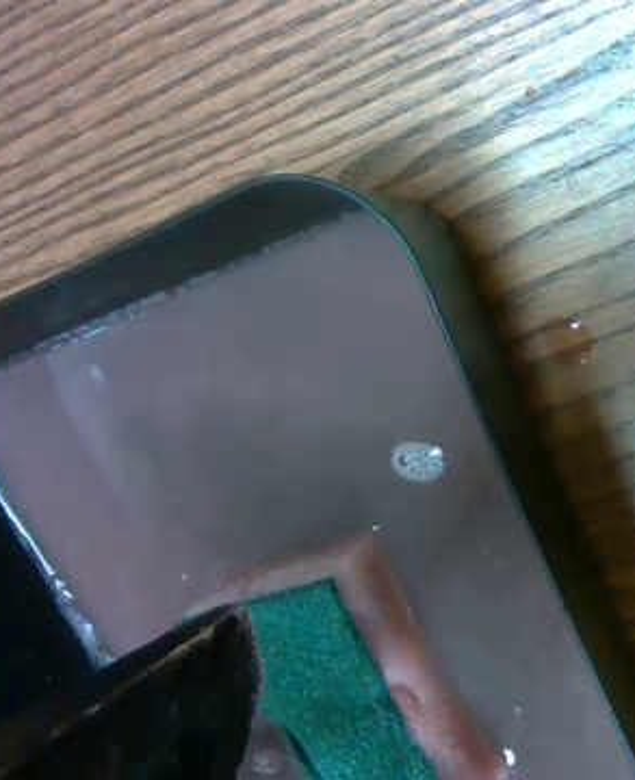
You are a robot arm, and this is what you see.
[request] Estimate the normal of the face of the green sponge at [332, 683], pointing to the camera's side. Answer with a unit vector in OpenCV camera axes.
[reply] [-0.41, 0.24, -0.88]
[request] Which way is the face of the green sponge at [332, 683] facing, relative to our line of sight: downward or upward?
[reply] downward
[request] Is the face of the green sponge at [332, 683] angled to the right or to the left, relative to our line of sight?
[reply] to the left
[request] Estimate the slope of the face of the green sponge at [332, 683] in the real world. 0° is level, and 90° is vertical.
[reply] 8°
